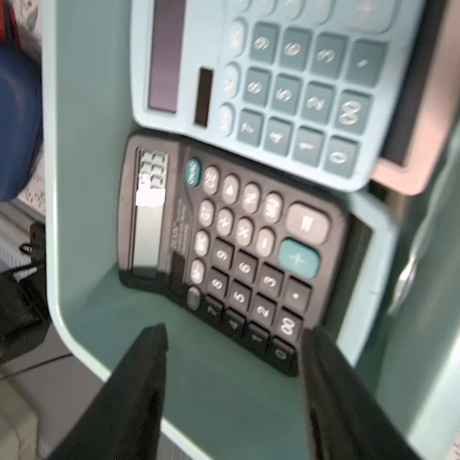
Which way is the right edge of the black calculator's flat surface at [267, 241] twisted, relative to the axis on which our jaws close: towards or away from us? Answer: towards us
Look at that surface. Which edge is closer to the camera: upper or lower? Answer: the upper edge
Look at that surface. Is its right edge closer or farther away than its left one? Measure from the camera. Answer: closer
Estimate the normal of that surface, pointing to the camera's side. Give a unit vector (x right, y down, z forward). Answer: [-0.51, 0.40, -0.77]
